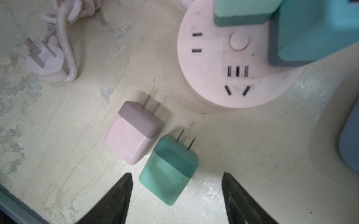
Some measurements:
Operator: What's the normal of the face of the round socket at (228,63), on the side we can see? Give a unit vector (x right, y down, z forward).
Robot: (-0.15, 0.00, -0.99)
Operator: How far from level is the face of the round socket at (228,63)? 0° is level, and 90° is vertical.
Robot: 0°
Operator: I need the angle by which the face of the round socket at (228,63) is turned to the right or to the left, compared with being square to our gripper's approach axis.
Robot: 12° left
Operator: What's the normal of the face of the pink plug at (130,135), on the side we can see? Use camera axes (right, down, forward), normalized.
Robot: (-0.17, 0.03, -0.99)
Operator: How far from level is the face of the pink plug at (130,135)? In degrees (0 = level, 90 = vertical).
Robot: 2°
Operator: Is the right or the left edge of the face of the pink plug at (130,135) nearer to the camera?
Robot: Right
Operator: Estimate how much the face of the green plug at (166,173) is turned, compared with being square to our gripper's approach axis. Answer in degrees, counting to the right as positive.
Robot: -12
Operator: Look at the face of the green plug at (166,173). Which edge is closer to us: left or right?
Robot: Right
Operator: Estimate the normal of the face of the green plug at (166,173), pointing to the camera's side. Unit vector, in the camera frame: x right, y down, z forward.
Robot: (-0.16, 0.03, -0.99)
